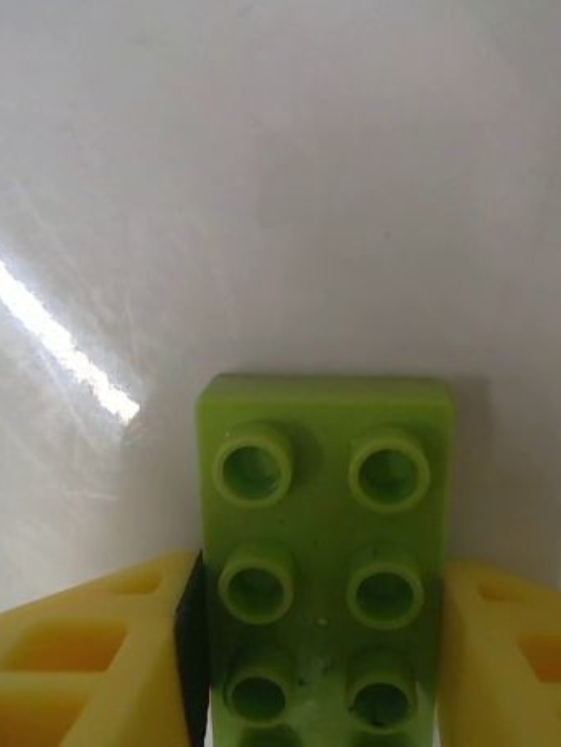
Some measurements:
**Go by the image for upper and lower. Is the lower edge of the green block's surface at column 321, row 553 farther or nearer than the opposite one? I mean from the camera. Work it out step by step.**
Normal (right, down, forward): x=-0.08, y=0.23, z=-0.97
Result: Farther.

